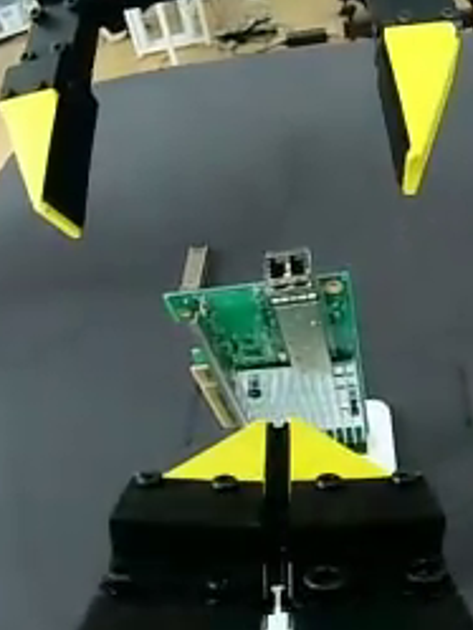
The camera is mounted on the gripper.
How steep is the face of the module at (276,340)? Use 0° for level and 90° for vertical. 83 degrees
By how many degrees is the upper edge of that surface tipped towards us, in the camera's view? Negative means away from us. 47
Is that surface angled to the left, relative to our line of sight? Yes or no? yes
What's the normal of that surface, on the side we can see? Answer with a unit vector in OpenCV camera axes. [-0.16, 0.69, -0.70]
